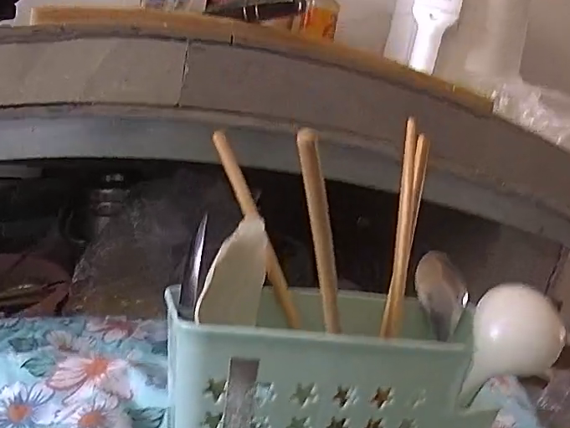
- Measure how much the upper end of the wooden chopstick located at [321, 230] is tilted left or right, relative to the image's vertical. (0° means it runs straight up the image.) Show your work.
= Ends: upper [305, 129]; lower [333, 334]
Result: 8 degrees left.
